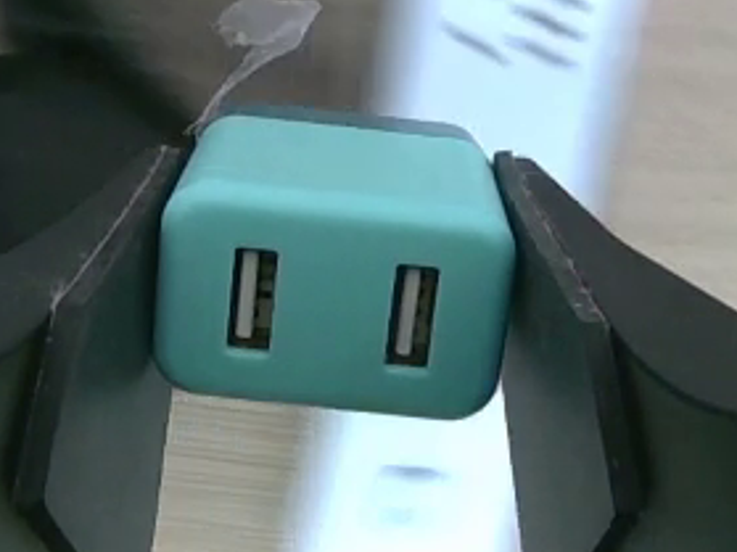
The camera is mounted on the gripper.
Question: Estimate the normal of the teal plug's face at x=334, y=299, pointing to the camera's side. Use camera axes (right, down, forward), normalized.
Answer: [0.00, 0.38, -0.93]

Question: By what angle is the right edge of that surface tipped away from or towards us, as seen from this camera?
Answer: 2° towards

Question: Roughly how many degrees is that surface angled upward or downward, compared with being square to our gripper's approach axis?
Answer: 40° up

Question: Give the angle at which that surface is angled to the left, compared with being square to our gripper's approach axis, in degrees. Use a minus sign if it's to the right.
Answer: 1

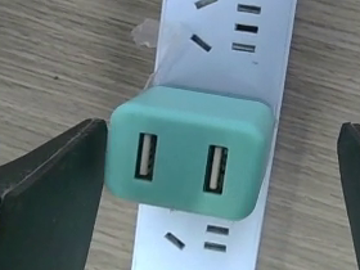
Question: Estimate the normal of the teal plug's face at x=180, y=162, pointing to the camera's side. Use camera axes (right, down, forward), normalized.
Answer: [-0.21, 0.19, -0.96]

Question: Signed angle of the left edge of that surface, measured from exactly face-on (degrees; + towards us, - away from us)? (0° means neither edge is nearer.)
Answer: -12

